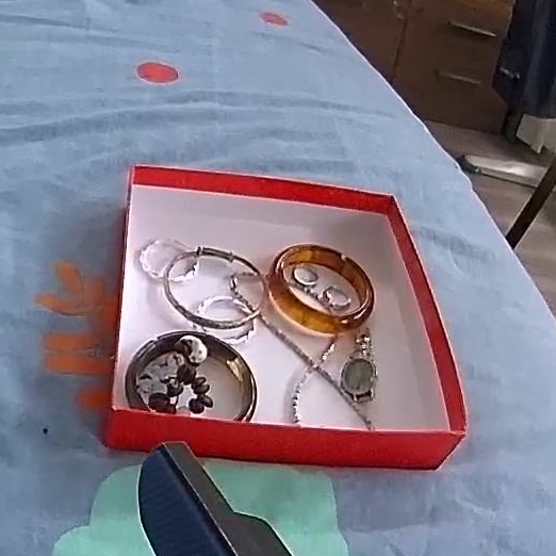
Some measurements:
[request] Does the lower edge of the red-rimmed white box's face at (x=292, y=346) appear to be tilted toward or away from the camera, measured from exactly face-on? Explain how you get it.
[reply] Normal (right, down, forward): [0.24, -0.71, -0.66]
Result: Toward the camera
